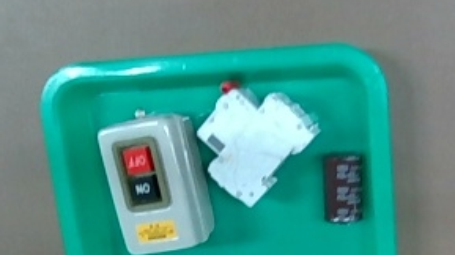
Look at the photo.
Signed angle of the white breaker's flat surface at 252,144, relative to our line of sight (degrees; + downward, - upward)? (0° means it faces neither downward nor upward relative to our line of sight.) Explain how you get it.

Normal (right, down, forward): x=-0.28, y=0.09, z=-0.96
Result: 7

